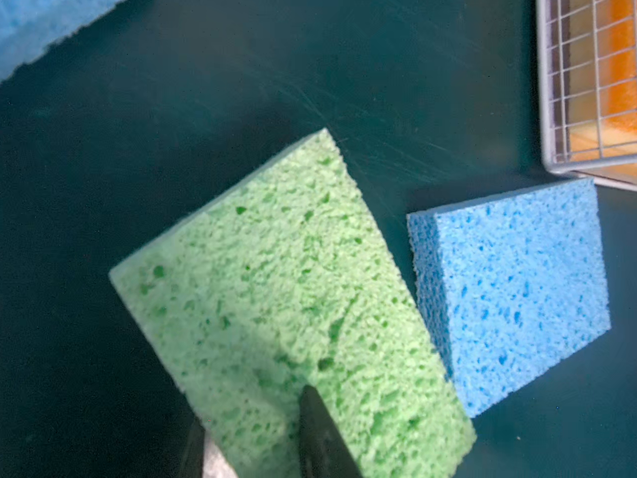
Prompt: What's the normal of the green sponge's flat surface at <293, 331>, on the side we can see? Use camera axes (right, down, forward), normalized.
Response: x=0.54, y=0.04, z=-0.84

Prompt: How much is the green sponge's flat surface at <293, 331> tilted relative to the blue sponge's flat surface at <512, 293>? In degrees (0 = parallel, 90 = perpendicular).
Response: 2 degrees.

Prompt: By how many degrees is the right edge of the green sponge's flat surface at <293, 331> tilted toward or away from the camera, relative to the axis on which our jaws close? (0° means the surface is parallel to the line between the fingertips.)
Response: 21 degrees away.

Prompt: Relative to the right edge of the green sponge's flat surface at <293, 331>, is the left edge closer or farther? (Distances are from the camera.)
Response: Closer.

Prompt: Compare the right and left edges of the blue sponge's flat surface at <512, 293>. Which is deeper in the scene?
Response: Right.

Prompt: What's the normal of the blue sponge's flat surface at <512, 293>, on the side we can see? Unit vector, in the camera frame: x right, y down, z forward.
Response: x=0.57, y=0.06, z=-0.82

